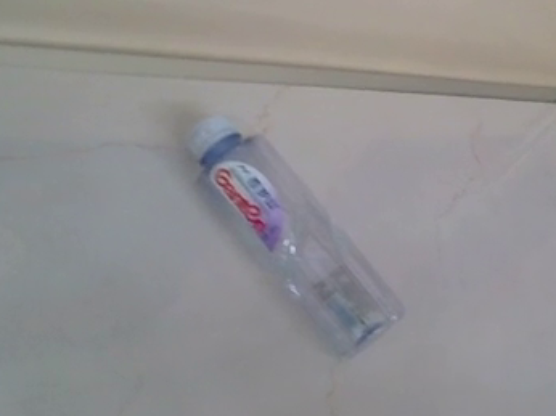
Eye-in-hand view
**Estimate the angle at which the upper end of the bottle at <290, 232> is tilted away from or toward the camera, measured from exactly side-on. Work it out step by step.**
Ends: upper <203, 119>; lower <373, 339>
Axis, lower to upper (right, down, forward): (-0.60, -0.79, 0.16)
Result: away by 7°

